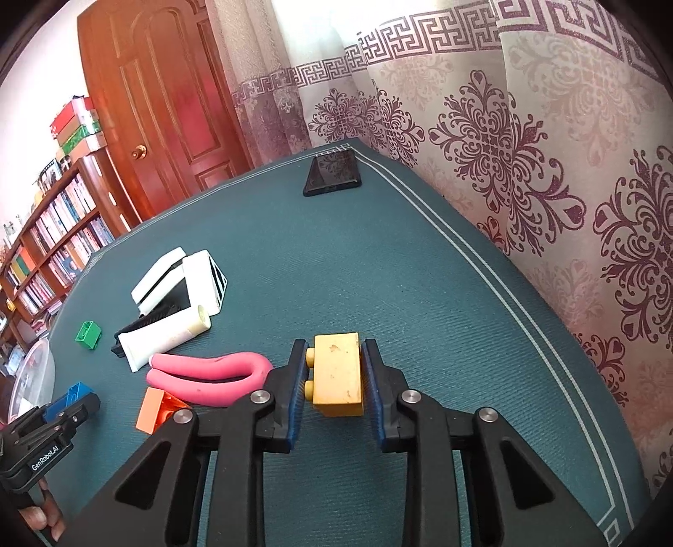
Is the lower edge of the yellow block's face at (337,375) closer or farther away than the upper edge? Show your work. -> Normal (right, down, forward): [-0.03, -0.71, -0.70]
Result: closer
